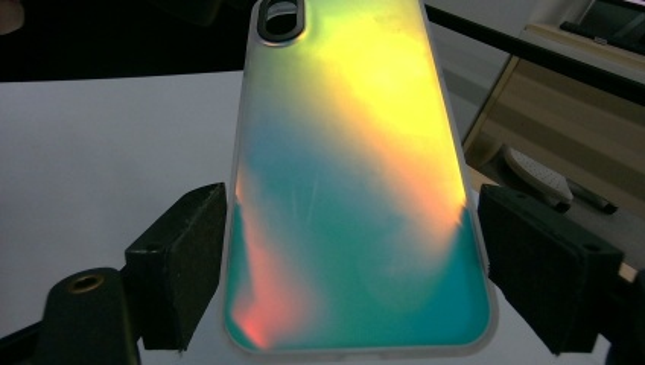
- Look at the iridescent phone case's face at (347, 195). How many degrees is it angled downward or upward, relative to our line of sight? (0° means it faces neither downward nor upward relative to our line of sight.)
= 18° upward
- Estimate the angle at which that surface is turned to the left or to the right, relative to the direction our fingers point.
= 4° to the left
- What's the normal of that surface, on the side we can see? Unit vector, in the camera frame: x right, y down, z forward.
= x=-0.04, y=-0.35, z=-0.94
